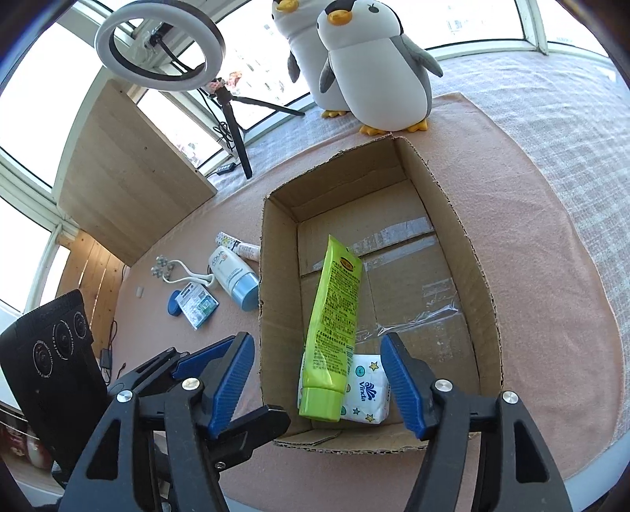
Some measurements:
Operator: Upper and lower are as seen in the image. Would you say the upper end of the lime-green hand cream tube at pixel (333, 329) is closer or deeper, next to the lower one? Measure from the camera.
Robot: Deeper.
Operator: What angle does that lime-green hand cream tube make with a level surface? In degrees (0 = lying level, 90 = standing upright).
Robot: 13°.
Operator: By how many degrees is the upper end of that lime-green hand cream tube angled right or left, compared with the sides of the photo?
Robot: Right by 8°.
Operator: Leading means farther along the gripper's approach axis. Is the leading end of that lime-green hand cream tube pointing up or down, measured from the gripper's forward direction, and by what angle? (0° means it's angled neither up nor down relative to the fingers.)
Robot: Up by 39°.
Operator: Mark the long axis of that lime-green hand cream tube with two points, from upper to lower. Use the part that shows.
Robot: (344, 237) and (319, 420)
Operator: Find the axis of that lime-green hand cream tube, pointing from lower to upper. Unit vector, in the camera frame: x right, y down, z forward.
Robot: [0.16, -0.76, 0.63]
